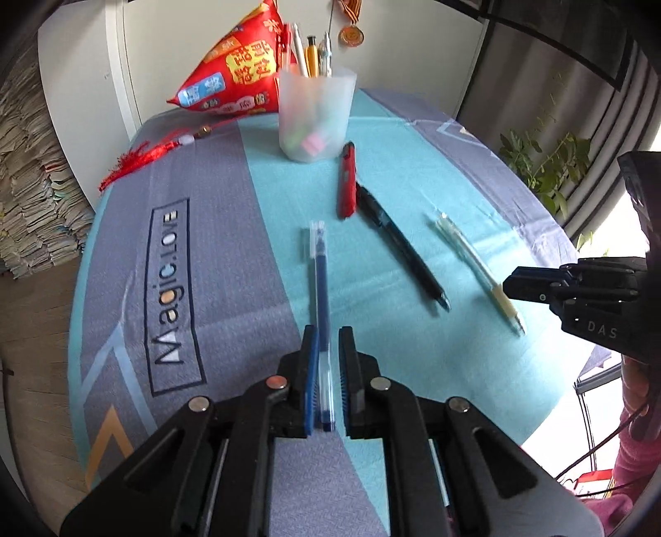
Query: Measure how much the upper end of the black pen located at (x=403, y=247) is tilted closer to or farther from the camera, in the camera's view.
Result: Farther from the camera by 24°
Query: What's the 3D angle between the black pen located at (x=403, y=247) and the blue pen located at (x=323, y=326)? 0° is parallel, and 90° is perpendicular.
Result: 23°
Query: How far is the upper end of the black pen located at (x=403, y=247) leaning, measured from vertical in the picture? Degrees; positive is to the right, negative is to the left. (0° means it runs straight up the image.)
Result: -37
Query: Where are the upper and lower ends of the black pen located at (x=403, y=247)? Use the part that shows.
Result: (x=354, y=186) and (x=449, y=310)
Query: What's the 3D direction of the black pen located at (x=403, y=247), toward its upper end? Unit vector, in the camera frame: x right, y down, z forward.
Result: (-0.45, -0.77, 0.46)
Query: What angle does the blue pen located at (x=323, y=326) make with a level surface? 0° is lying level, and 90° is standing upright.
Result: 1°
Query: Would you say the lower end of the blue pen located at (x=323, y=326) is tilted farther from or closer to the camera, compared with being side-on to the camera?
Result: Closer to the camera
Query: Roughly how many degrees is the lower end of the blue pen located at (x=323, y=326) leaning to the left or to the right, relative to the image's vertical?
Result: To the right by 3°
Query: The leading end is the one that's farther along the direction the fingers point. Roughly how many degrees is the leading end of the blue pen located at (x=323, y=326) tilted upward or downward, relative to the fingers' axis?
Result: Upward by 40°
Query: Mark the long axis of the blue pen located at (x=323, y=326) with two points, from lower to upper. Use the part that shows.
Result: (x=329, y=431) and (x=318, y=221)
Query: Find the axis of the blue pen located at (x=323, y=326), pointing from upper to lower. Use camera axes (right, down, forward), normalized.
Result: (0.06, 0.82, -0.57)
